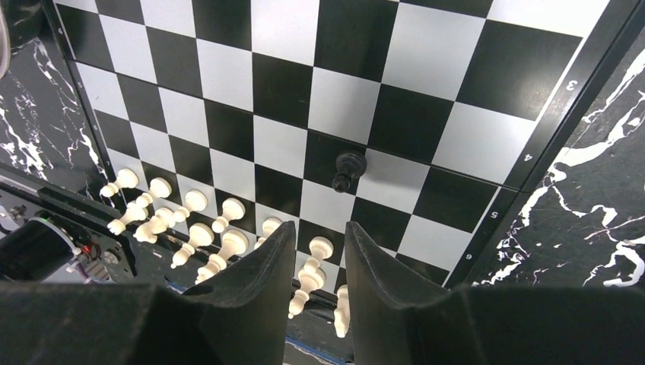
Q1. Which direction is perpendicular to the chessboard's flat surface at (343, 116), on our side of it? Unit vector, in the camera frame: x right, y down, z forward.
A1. (-0.36, 0.55, -0.75)

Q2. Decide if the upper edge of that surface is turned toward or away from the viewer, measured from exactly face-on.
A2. Toward the viewer

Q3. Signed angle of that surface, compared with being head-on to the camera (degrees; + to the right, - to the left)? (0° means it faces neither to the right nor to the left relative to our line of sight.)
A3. -19

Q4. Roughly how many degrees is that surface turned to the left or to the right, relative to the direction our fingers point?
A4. 21 degrees to the left

